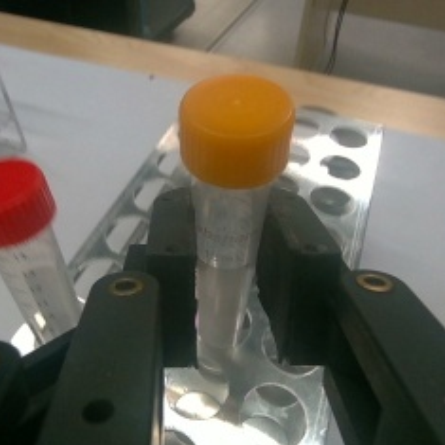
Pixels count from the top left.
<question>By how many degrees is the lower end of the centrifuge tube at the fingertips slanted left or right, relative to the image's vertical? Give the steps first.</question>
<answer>Ends: lower 218,347; upper 238,75
Result: 4 degrees left</answer>
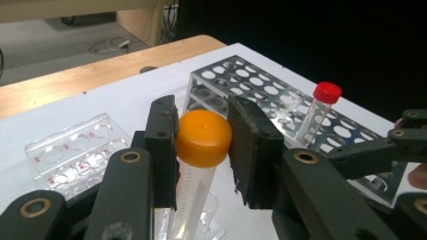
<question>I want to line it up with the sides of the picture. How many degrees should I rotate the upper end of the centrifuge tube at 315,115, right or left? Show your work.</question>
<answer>Ends: upper 332,83; lower 299,145
Result: Turn it 28 degrees left</answer>
